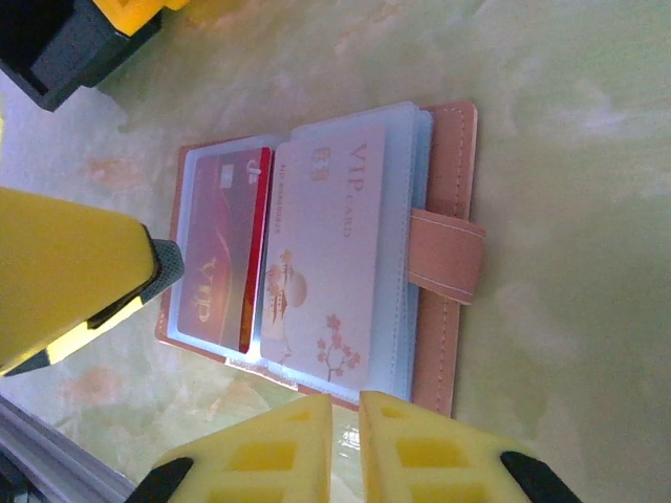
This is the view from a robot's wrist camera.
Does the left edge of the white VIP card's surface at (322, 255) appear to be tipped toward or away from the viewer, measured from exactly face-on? away
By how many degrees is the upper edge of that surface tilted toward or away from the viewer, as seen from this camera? 6° away
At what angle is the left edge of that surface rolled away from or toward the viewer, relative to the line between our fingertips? 40° away
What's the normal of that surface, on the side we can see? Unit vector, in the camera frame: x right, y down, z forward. x=-0.66, y=-0.08, z=-0.75
